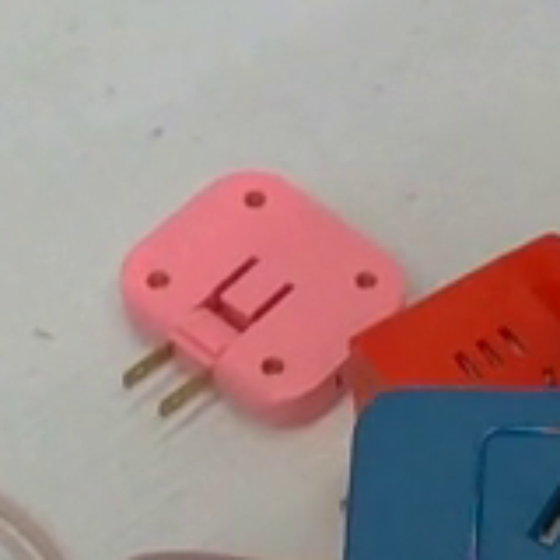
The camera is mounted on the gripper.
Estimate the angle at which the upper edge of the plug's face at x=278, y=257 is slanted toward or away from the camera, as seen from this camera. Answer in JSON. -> {"direction": "away", "degrees": 35}
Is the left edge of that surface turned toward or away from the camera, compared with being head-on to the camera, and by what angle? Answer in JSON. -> {"direction": "away", "degrees": 6}
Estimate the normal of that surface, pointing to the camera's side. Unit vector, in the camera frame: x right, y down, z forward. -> [-0.08, -0.56, -0.83]
